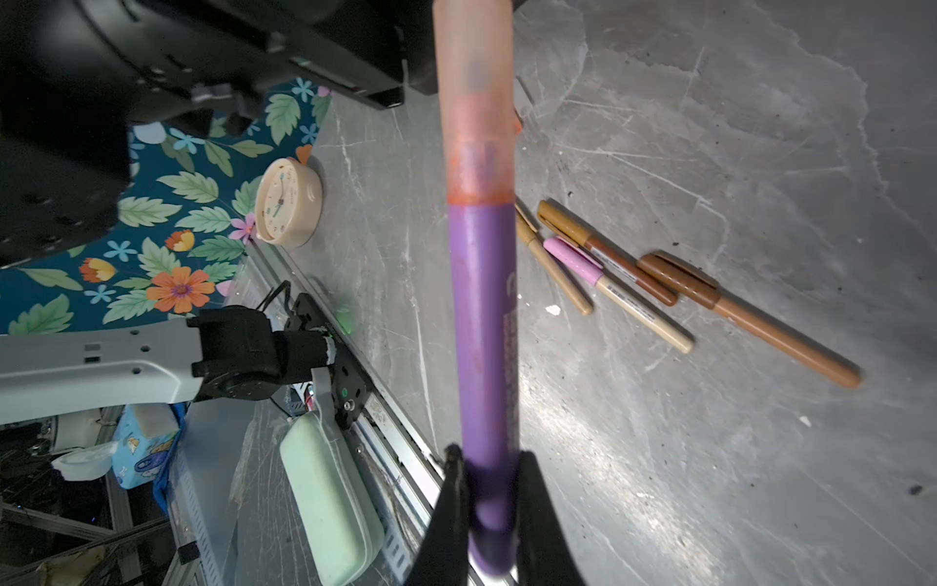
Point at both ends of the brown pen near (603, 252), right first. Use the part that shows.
(676, 302) and (537, 206)
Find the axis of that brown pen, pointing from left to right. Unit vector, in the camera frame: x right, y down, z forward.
[0.65, 0.60, -0.48]
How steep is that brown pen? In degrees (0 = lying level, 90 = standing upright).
1 degree
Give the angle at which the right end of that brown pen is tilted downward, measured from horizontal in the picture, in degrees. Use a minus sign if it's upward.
35
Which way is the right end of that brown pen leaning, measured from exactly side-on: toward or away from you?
toward me
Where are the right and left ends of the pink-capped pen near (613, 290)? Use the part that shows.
(690, 350) and (546, 238)
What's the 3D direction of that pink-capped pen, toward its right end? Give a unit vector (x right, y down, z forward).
[0.63, 0.61, -0.48]
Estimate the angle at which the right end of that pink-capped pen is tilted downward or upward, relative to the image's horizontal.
38 degrees downward
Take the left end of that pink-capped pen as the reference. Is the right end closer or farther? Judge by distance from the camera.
closer
